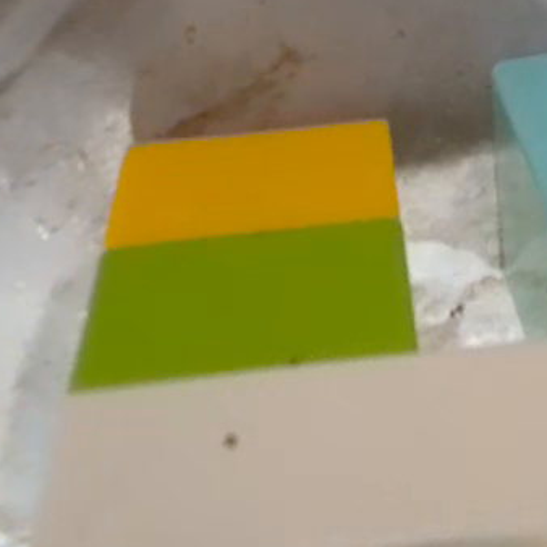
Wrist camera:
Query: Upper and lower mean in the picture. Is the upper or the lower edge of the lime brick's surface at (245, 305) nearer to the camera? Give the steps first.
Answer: Normal (right, down, forward): (-0.12, -0.77, -0.63)
Result: Lower
